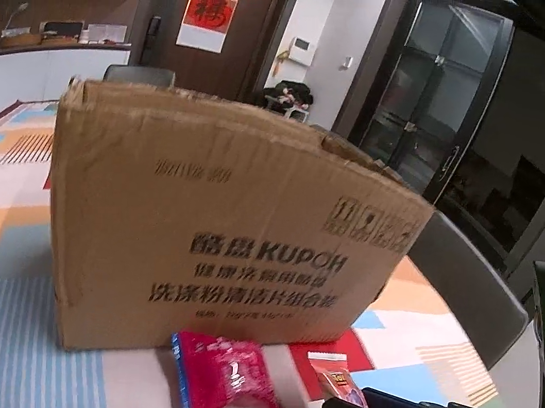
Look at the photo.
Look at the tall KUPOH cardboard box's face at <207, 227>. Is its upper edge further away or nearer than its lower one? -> Nearer.
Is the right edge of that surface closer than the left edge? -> No.
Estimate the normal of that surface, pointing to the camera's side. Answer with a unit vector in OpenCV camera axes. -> [0.38, 0.49, -0.79]
